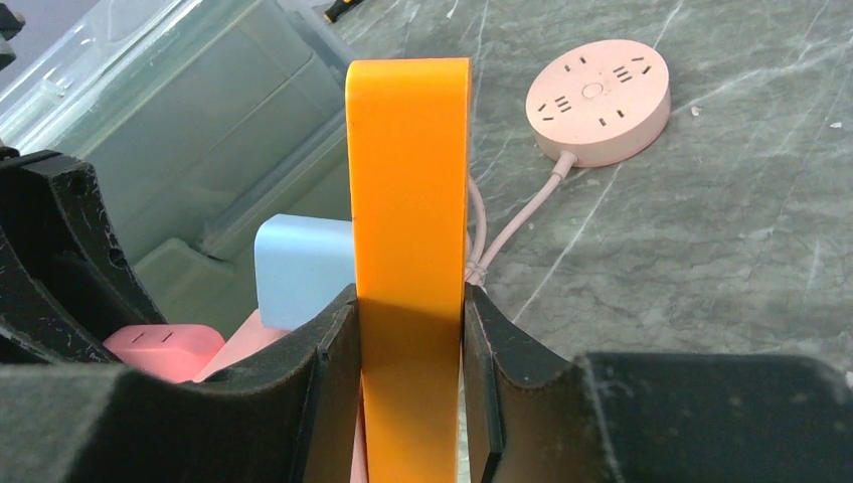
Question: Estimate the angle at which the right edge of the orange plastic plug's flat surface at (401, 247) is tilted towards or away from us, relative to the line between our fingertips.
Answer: 4 deg towards us

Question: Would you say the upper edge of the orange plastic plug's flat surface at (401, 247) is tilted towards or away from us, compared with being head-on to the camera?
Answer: Towards us

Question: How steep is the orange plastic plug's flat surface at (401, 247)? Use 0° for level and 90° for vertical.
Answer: 58 deg

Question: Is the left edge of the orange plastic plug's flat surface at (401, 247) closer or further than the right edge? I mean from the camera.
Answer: Further

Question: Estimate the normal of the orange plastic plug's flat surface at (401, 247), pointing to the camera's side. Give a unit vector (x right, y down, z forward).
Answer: x=-0.08, y=0.43, z=-0.90

